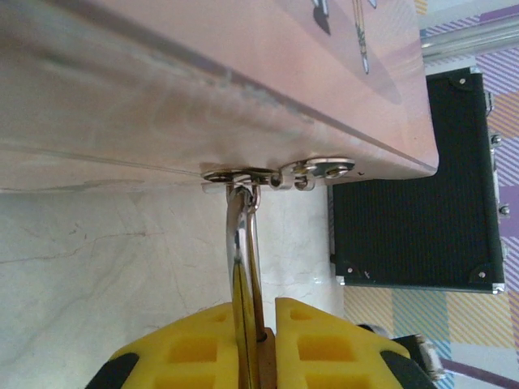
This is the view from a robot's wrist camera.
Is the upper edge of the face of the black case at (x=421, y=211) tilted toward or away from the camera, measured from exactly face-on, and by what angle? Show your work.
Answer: Normal (right, down, forward): [-0.46, -0.13, -0.88]
Result: Away by 5 degrees.
